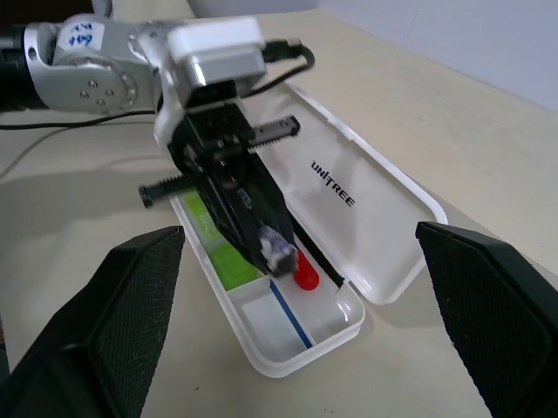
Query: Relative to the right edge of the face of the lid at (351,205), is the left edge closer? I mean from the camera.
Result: No
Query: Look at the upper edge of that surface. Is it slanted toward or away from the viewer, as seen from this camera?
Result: Toward
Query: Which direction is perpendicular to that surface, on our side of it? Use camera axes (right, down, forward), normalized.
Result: (-0.82, 0.14, -0.55)
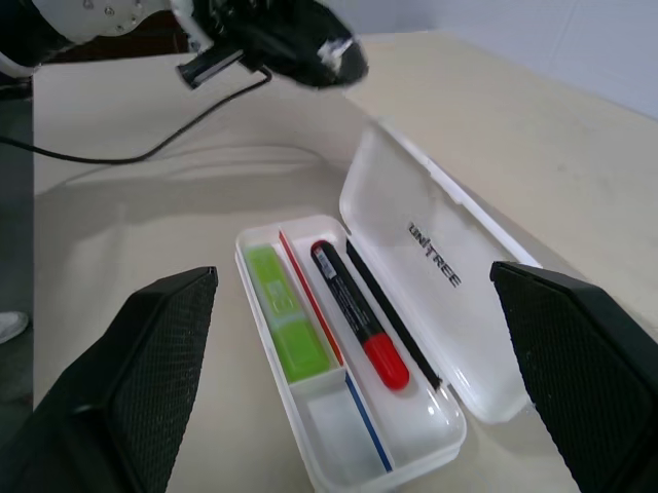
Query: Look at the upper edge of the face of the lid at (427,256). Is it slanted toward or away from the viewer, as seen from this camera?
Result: Toward
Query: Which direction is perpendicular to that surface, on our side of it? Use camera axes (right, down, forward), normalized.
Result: (-0.89, 0.08, -0.44)
